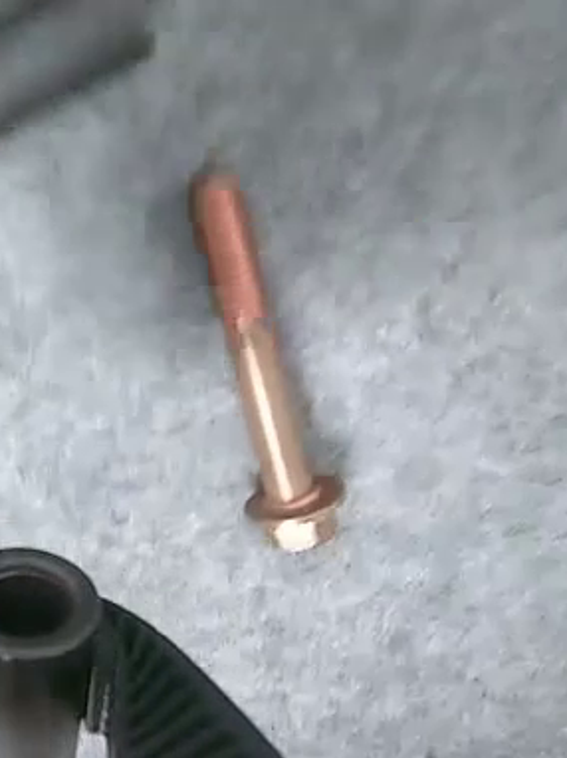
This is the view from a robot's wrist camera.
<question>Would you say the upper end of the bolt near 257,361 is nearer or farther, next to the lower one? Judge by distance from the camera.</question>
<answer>nearer</answer>
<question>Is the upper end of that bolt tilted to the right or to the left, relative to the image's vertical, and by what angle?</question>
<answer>to the left by 14°</answer>
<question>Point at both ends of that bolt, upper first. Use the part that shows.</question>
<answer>209,166 and 304,550</answer>
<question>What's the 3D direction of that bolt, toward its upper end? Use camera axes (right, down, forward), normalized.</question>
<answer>x=-0.23, y=-0.92, z=-0.33</answer>
